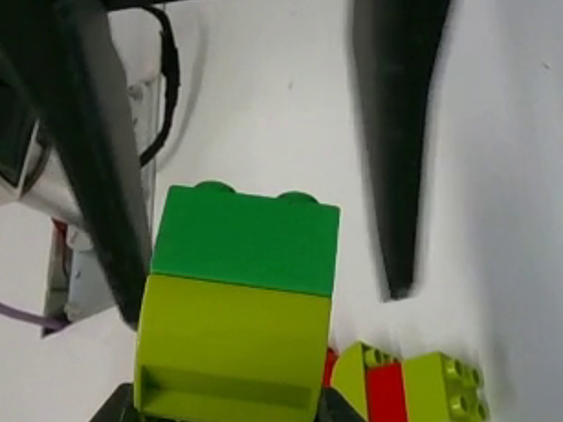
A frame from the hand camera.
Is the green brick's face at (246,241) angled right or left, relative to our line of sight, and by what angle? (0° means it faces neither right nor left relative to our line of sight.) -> 2 deg right
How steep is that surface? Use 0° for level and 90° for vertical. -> 44 deg
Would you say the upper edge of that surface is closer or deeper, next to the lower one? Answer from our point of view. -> Deeper
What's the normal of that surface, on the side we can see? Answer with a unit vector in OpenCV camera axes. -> [0.07, -0.57, -0.82]
